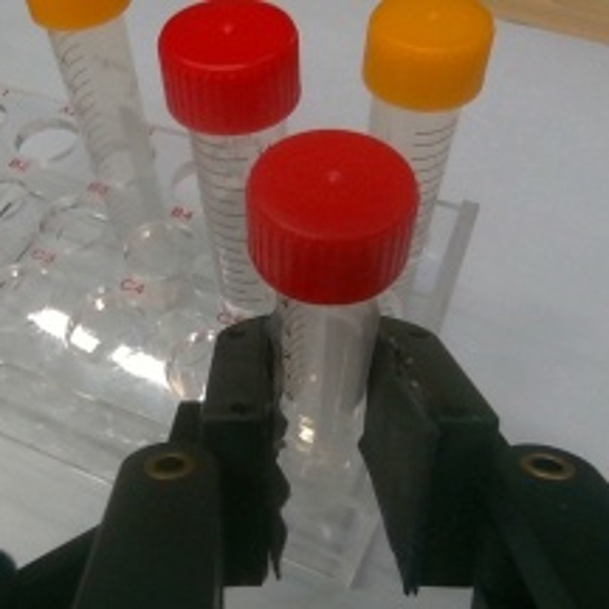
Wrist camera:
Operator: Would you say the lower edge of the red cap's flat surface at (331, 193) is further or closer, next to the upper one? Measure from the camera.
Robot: Closer
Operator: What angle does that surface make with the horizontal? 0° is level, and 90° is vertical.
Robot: 1 deg
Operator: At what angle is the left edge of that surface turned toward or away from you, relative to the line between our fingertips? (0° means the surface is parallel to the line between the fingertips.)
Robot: 2 deg away
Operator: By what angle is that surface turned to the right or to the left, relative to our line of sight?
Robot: 5 deg right
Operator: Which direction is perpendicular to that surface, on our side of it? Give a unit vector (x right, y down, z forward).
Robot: [0.03, -0.59, -0.81]
